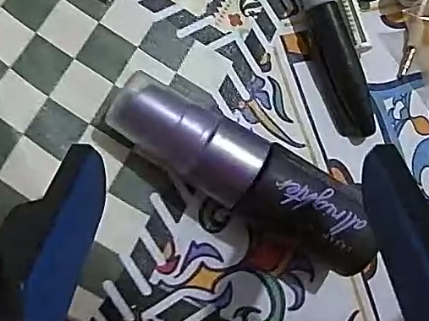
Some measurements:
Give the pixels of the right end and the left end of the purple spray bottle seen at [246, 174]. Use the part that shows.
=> [379, 248] and [116, 94]
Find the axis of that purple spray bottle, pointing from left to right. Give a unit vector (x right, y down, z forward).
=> x=0.85, y=0.52, z=0.00
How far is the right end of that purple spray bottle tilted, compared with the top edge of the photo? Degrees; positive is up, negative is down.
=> -30
